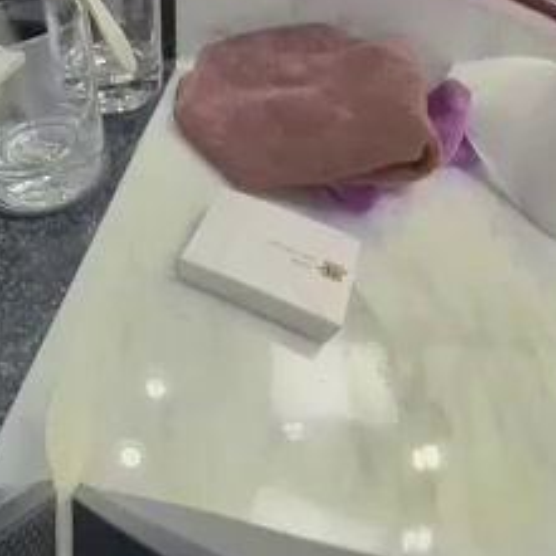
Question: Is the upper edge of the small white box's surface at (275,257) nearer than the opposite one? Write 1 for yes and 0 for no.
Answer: 0

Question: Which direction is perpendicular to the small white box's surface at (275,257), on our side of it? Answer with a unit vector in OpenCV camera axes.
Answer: [0.25, -0.55, -0.79]

